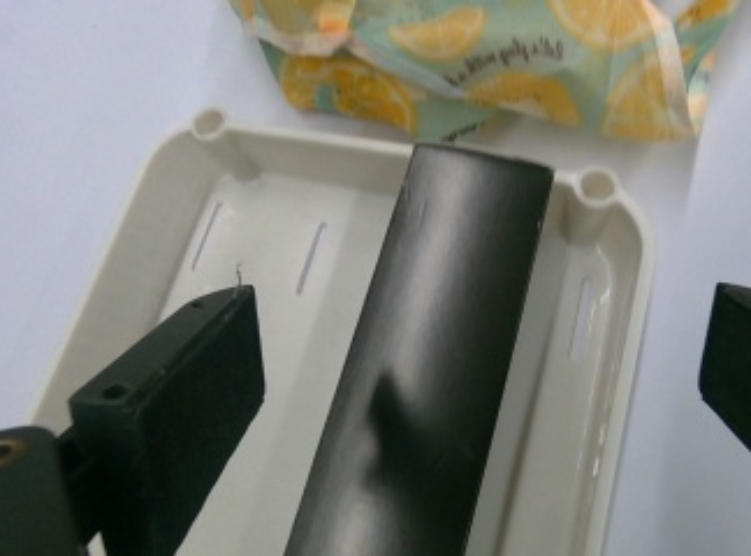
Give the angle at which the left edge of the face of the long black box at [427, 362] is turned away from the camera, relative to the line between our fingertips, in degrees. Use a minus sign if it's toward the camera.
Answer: 7
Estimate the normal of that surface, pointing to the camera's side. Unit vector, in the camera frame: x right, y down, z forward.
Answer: [-0.21, -0.27, -0.94]
